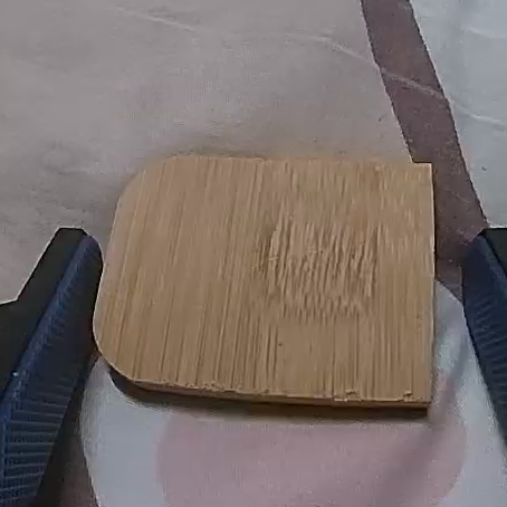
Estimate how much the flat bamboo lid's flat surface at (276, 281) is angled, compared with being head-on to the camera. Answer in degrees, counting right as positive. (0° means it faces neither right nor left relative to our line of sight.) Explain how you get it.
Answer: Normal (right, down, forward): (-0.13, -0.43, -0.89)
Result: -6
